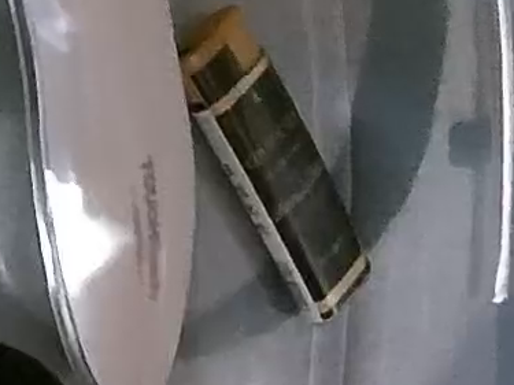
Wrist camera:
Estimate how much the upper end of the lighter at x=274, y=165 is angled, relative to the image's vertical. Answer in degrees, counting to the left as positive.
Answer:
28
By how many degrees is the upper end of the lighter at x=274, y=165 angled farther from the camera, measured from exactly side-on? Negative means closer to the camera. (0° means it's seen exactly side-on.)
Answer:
-25
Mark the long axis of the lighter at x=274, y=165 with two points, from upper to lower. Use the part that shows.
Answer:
x=195, y=25 and x=344, y=308
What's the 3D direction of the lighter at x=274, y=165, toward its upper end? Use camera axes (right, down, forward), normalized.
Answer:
x=-0.46, y=-0.78, z=-0.43
